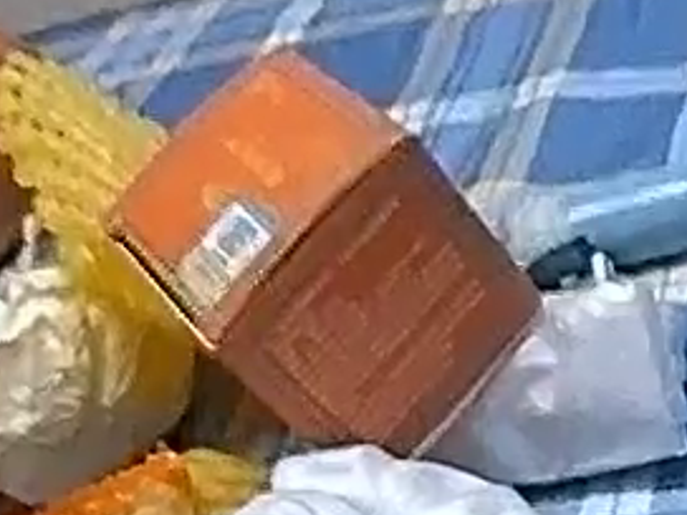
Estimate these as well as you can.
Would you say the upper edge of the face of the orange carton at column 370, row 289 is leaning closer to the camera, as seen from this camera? Yes
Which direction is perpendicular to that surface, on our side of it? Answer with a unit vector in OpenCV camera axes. [0.45, 0.39, -0.80]
